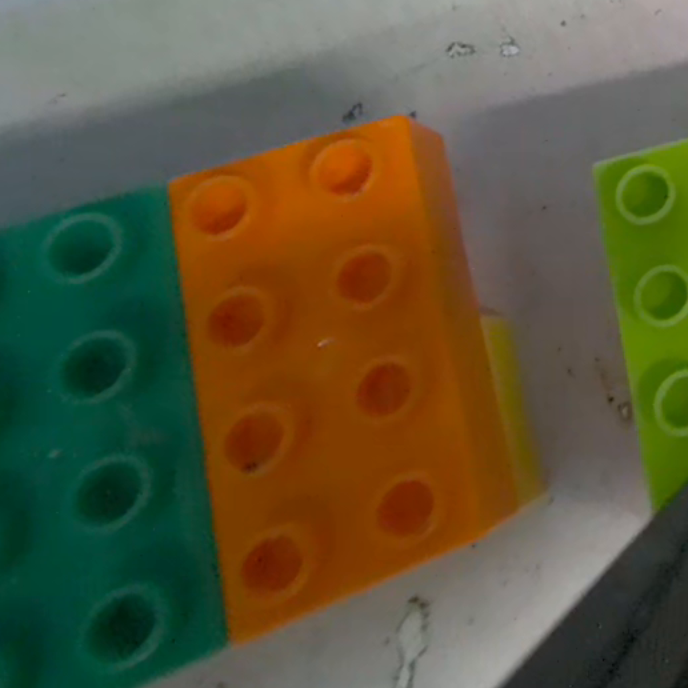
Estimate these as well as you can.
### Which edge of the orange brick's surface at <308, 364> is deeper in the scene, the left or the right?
Left

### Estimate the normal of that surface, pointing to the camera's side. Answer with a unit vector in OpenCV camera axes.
[-0.36, -0.01, -0.93]

